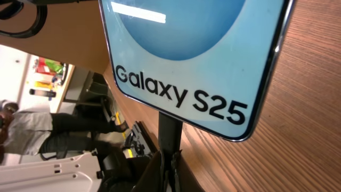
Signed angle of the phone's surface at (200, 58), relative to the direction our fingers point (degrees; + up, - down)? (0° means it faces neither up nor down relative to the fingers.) -5
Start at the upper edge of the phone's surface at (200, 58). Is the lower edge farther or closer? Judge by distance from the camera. farther
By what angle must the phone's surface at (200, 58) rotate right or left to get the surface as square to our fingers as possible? turn it 36° right
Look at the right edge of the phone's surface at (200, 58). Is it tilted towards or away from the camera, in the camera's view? towards
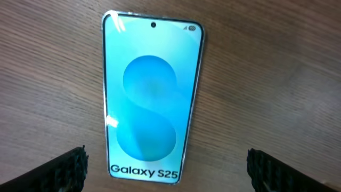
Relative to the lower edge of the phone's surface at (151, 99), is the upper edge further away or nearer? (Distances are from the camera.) nearer
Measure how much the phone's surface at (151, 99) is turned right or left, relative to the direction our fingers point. 1° left
